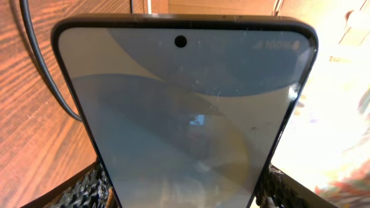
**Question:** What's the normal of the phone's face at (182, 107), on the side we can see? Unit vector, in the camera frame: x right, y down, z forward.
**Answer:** (-0.03, 0.52, -0.85)

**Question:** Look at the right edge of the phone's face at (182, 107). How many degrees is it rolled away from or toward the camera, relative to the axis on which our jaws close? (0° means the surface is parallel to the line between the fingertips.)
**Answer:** 2 deg toward

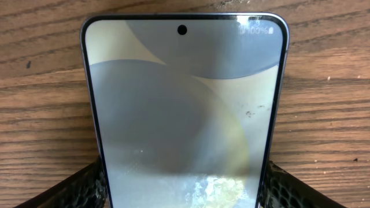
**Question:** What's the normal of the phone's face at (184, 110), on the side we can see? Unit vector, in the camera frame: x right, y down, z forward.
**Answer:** (-0.03, 0.35, -0.94)

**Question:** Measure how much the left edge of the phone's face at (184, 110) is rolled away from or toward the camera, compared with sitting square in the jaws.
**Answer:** 1 deg away

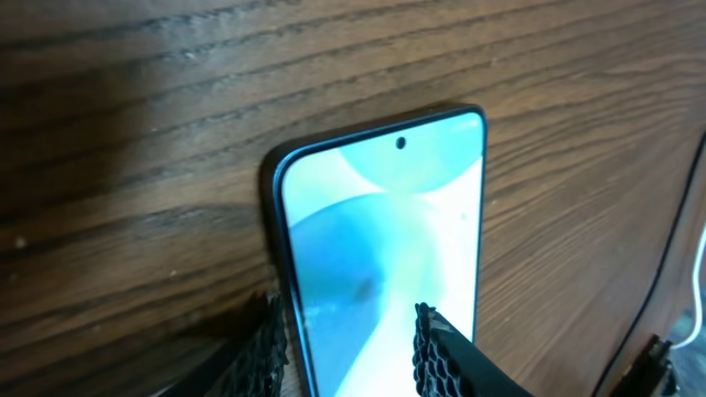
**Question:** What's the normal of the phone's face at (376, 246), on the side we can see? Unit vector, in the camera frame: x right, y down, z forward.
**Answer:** (0.55, 0.28, -0.78)

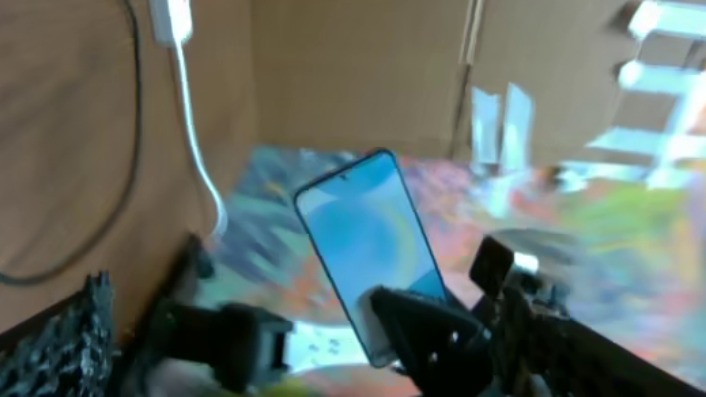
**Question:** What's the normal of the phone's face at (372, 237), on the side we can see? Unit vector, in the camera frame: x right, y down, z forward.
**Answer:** (0.30, 0.31, -0.90)

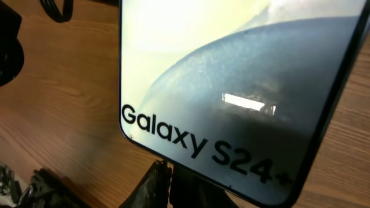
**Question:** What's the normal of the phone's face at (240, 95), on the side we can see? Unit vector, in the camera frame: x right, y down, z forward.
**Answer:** (-0.47, 0.22, -0.85)

